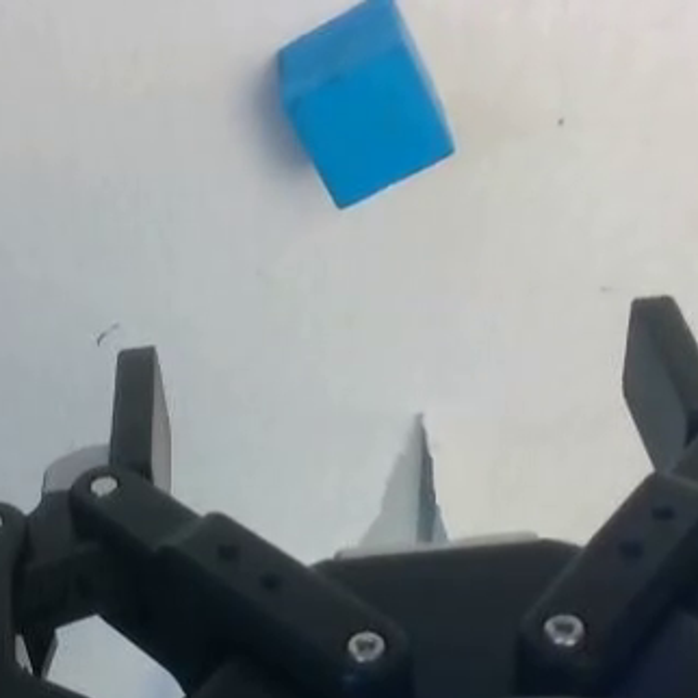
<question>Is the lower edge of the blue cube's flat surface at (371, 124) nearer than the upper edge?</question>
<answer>no</answer>
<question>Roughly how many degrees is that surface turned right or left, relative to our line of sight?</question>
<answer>right by 3 degrees</answer>
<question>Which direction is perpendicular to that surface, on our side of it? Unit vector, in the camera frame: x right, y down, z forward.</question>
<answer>[0.03, 0.57, -0.82]</answer>
